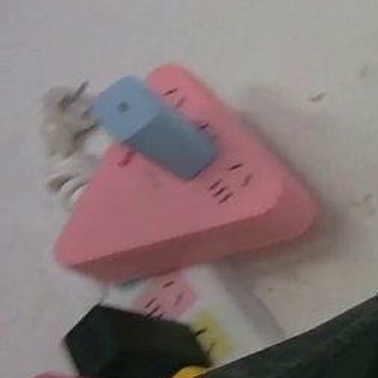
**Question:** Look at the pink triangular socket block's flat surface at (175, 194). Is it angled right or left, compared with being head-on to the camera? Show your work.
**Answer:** Normal (right, down, forward): (-0.63, -0.44, -0.64)
Result: left

